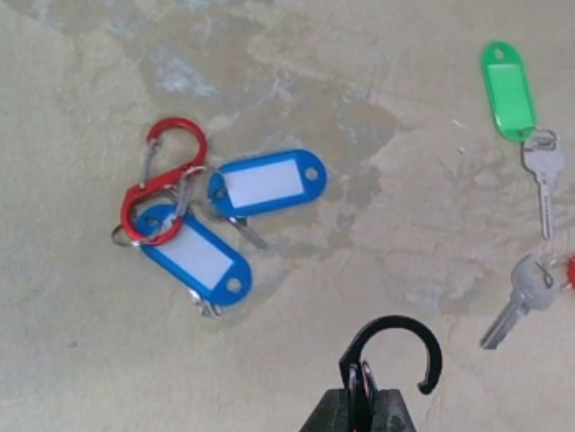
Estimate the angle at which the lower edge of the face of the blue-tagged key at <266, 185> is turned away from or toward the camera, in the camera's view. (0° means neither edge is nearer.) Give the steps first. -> Normal (right, down, forward): [0.24, -0.15, -0.96]
Result: Toward the camera by 11°.
